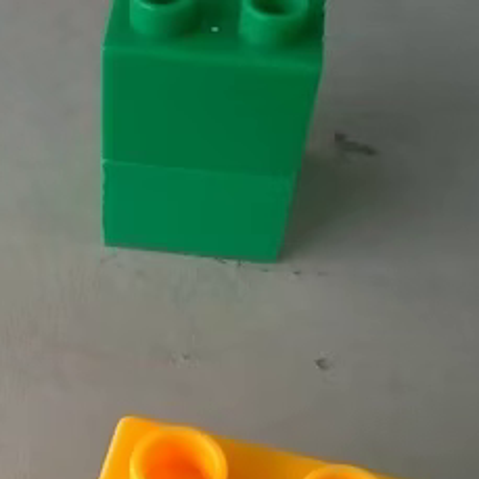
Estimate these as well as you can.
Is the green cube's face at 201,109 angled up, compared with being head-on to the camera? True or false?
false
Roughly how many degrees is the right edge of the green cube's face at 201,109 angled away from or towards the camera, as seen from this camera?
towards the camera by 5 degrees
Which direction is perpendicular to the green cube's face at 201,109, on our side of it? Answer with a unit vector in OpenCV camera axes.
(-0.06, 0.65, -0.76)
